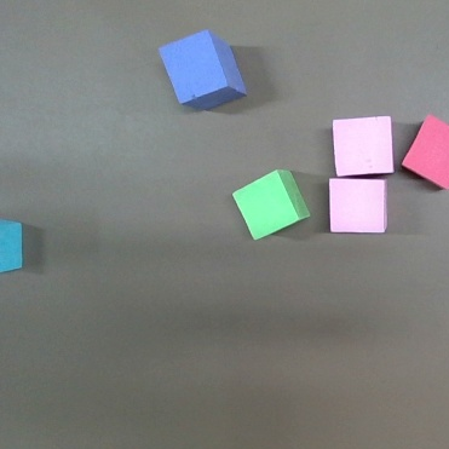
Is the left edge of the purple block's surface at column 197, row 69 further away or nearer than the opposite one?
further away
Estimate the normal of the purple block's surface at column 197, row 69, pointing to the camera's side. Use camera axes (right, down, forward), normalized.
[-0.37, 0.14, -0.92]
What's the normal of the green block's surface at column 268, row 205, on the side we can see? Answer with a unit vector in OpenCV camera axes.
[-0.37, 0.10, -0.92]
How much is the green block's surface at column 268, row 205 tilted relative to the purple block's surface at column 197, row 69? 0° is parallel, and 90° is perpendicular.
2 deg
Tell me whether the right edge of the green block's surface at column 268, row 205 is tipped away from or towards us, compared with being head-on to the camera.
towards us
